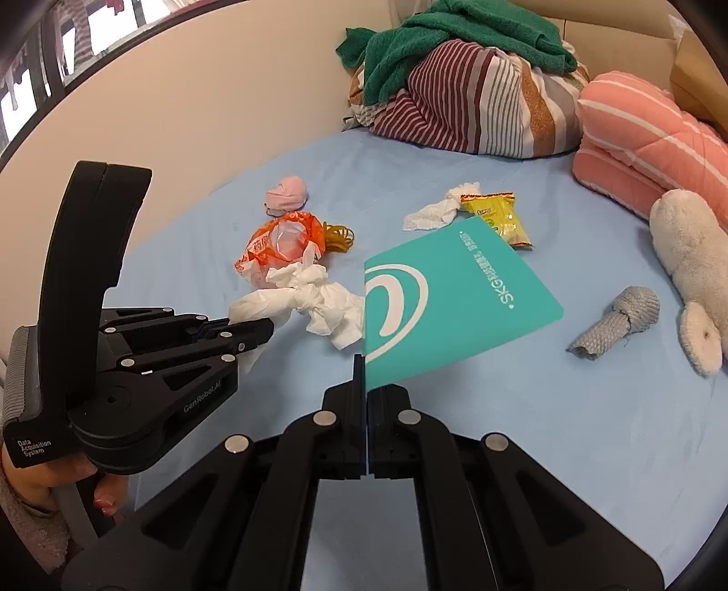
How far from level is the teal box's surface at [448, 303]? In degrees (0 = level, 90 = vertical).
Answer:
18 degrees
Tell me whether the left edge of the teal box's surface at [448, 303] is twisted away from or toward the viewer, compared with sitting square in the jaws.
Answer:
away from the viewer
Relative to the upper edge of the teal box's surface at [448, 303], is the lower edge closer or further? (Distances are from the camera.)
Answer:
closer
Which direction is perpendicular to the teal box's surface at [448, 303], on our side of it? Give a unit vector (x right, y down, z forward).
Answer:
x=-0.46, y=-0.69, z=-0.55
